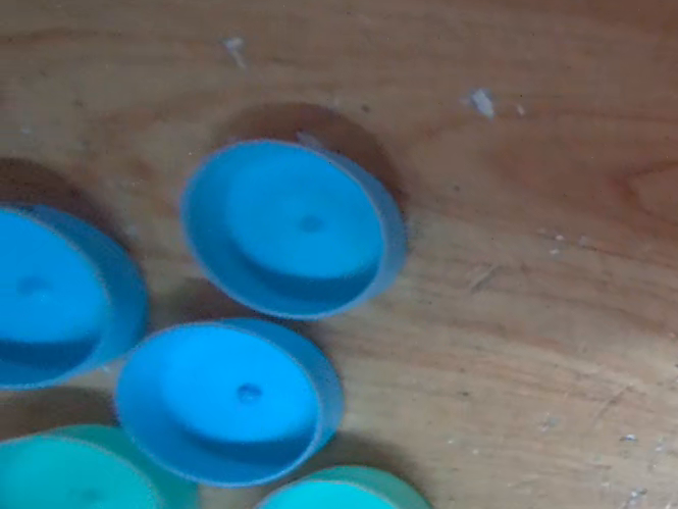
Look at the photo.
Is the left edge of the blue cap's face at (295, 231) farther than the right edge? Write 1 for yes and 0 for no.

1

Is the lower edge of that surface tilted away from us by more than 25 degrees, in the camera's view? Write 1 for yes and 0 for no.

0

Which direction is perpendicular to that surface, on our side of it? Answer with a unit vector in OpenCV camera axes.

x=-0.38, y=0.26, z=-0.89

